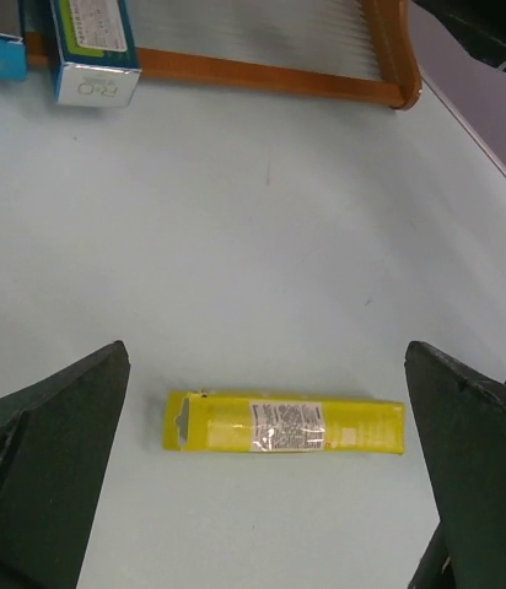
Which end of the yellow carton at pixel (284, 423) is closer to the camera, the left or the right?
The left end

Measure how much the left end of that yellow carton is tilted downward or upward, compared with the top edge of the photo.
2° upward

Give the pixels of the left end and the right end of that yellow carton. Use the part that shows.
(164, 419) and (405, 427)

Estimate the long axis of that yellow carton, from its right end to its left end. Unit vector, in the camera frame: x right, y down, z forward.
(-0.92, -0.14, -0.36)

